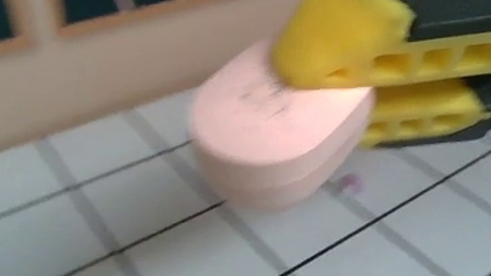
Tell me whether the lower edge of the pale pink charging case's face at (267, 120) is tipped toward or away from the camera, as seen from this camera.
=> toward the camera
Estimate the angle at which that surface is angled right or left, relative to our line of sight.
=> 1 degree left
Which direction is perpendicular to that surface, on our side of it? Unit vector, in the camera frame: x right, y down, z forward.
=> [-0.05, -0.50, -0.87]
